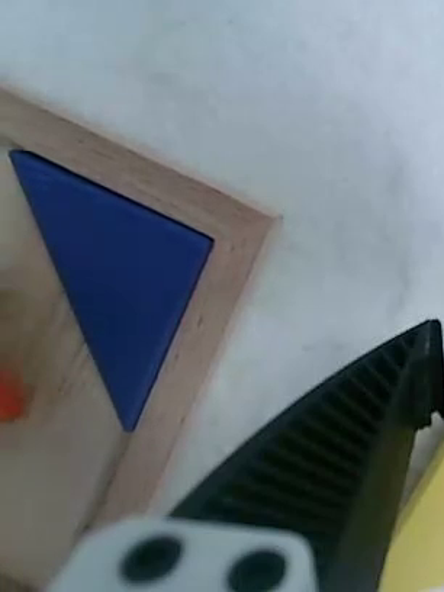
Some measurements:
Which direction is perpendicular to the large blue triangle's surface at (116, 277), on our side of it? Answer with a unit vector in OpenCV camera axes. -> x=-0.39, y=0.17, z=-0.90
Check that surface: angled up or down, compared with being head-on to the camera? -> Down
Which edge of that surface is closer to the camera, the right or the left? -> Right
